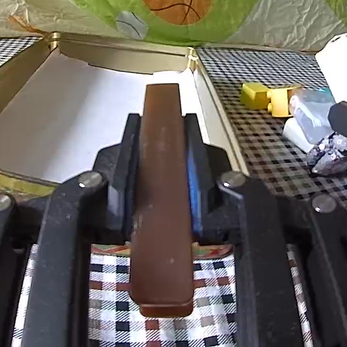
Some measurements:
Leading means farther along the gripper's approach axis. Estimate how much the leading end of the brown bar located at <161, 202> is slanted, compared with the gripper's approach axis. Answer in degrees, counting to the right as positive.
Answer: 0
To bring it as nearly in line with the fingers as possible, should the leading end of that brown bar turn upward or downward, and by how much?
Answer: Turn it 12 deg downward.
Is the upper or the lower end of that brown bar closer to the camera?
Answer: The lower end.
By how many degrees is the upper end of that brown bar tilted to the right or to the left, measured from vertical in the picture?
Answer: 0 deg.
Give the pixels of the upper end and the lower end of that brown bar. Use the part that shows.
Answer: <161, 84> and <162, 317>
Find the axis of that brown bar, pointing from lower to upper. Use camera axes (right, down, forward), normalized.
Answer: x=-0.03, y=-0.78, z=0.62
